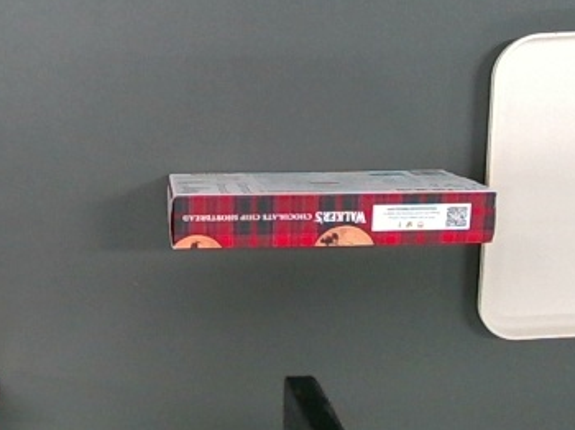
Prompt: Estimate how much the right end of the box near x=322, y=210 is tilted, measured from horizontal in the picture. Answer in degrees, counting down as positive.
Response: -1

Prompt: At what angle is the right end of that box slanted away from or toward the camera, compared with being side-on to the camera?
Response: Away from the camera by 16°

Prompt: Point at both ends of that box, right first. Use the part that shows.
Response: x=495, y=207 and x=168, y=212

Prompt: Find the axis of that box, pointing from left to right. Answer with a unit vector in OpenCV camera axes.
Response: [0.98, -0.02, 0.21]

